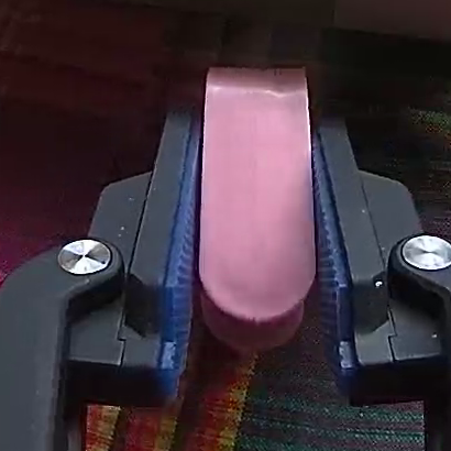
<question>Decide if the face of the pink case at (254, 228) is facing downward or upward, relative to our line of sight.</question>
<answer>upward</answer>
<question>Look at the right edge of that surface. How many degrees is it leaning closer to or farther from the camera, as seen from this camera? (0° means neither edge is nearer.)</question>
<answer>8° closer to the camera</answer>
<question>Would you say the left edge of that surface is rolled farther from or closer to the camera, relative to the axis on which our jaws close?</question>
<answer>farther from the camera</answer>
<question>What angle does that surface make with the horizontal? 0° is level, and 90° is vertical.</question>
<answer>6°</answer>
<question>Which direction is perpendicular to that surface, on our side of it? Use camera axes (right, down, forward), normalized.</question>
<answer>x=-0.17, y=-0.24, z=-0.95</answer>
